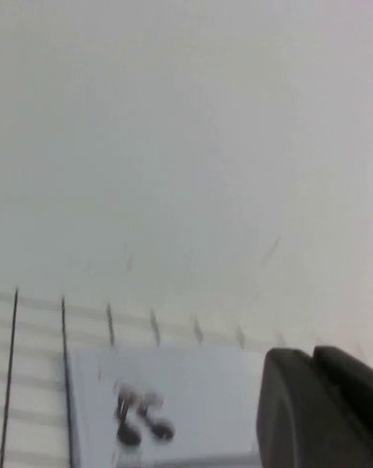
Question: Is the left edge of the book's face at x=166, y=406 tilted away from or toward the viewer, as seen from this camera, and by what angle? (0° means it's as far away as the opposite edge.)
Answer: 6 deg toward

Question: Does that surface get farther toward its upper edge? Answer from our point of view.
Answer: yes

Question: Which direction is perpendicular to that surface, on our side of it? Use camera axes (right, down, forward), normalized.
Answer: (0.07, -0.90, -0.42)

